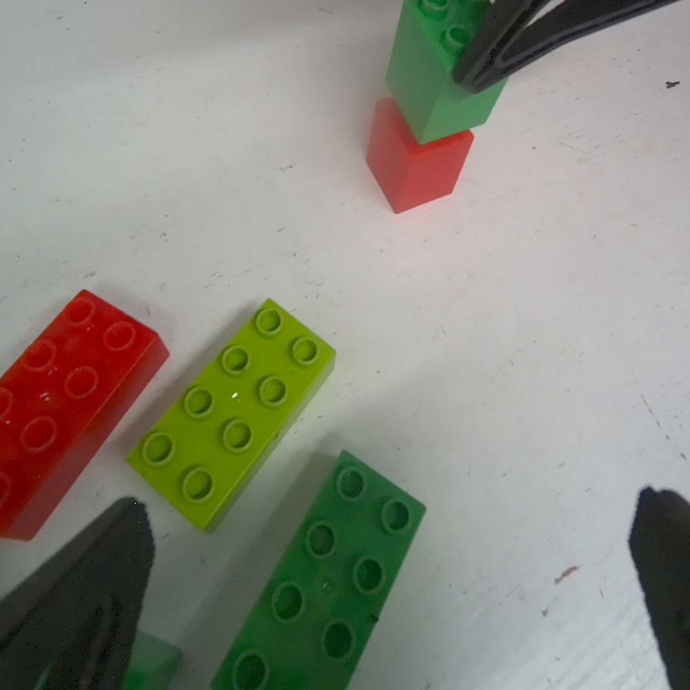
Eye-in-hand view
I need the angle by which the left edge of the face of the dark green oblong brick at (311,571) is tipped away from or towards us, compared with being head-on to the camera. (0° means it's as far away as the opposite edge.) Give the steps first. Normal (right, down, forward): (0.07, -0.36, -0.93)
Result: Towards us by 1°
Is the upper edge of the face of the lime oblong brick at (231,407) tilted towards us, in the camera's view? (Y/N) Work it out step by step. Normal (right, down, forward): (0.06, -0.34, -0.94)
Result: N
